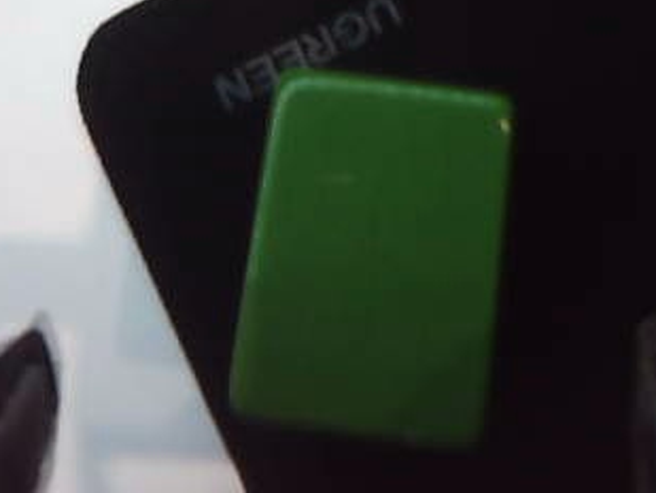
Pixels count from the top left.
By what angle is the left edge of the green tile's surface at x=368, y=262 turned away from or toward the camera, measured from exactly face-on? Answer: Away by 8 degrees.
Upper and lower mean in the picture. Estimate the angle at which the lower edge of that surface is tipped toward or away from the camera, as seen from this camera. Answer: Away by 7 degrees.
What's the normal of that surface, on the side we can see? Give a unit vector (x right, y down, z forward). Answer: x=-0.17, y=0.10, z=-0.98
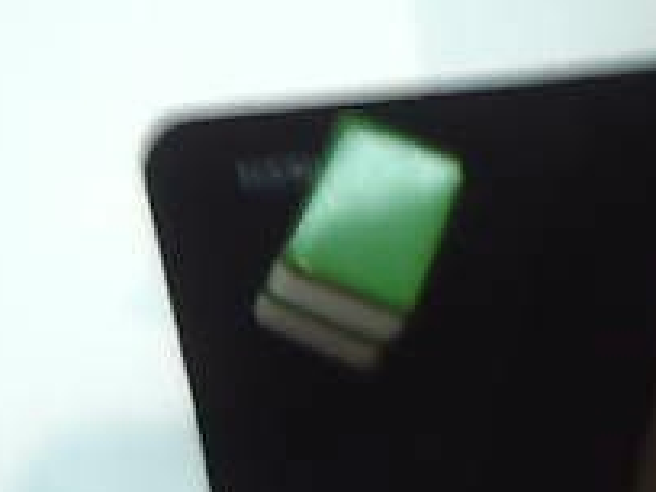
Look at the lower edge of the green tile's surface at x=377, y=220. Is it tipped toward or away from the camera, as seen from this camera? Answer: Toward.
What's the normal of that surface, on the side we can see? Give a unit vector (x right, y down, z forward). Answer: x=0.18, y=-0.41, z=-0.90
